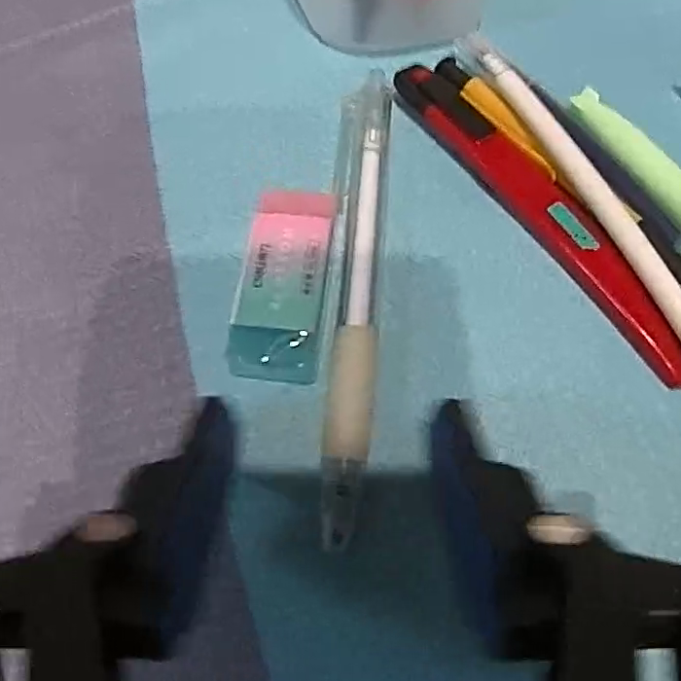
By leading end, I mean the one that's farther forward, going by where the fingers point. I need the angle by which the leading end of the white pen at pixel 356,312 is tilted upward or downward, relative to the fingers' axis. Upward by 43 degrees.
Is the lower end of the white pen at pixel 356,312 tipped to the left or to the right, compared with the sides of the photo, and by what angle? To the left by 5 degrees.
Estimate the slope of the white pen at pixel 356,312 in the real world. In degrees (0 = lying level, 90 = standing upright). 1 degree.
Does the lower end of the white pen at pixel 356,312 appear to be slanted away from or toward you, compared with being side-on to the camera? Toward me.
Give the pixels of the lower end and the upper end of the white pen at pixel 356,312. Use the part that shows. 335,550 and 375,72
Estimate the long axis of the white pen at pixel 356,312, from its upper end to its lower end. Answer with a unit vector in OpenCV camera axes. x=-0.09, y=0.90, z=-0.42
